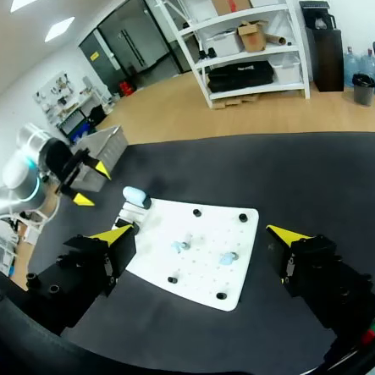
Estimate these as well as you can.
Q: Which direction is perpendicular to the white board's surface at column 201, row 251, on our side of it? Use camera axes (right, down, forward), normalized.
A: x=-0.43, y=-0.55, z=-0.72
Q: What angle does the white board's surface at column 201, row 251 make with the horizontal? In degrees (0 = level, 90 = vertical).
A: 0°
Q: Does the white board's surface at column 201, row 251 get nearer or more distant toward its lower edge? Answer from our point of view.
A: Nearer
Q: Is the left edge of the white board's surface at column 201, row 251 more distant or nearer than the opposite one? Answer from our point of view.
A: More distant
